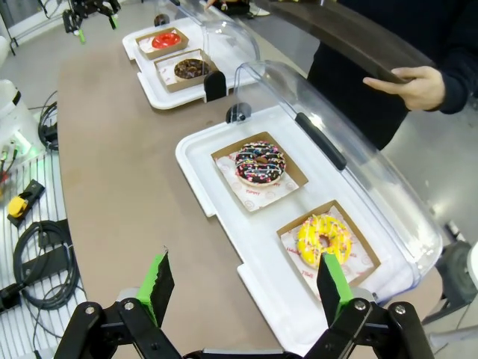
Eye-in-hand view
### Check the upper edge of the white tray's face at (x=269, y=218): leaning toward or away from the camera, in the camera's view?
Away from the camera.

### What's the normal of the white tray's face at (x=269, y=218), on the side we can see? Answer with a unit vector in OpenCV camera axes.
x=0.06, y=-0.53, z=-0.84

